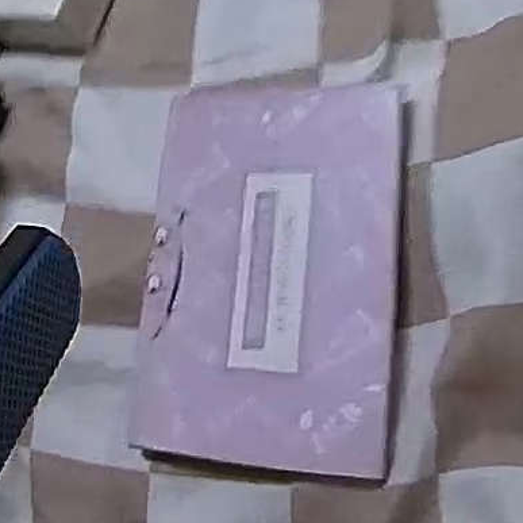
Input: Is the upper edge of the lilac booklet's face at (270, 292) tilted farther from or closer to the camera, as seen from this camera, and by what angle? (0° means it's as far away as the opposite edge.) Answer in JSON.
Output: {"direction": "farther", "degrees": 10}
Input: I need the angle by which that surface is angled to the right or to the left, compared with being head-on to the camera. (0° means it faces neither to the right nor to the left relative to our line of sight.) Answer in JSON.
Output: {"direction": "left", "degrees": 26}
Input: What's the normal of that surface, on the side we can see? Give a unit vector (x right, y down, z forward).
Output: x=-0.44, y=-0.20, z=-0.87
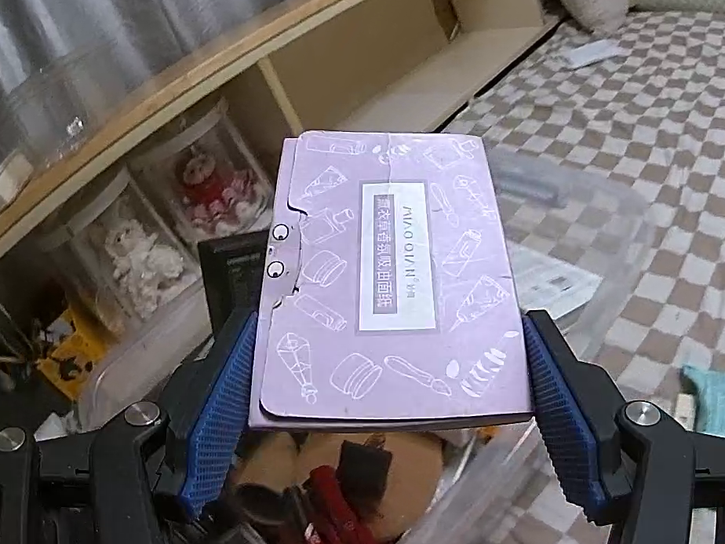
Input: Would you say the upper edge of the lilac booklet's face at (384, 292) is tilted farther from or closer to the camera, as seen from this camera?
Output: farther
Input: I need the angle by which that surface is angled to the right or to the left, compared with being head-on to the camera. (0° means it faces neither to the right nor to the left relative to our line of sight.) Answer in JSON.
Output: {"direction": "left", "degrees": 2}
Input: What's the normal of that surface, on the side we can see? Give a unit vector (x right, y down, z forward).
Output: x=-0.06, y=-0.50, z=-0.86
